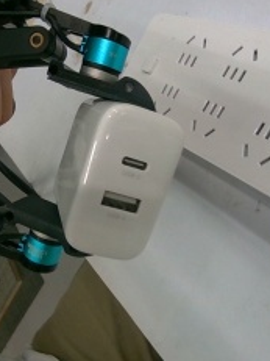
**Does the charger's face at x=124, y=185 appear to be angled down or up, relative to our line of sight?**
Down

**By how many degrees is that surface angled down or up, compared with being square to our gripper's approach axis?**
4 degrees up

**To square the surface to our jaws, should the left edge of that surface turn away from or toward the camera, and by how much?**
Turn it 5 degrees away from the camera

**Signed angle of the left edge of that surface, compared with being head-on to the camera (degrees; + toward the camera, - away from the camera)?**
10

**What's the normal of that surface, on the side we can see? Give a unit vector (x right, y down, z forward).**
(0.20, 0.26, -0.95)

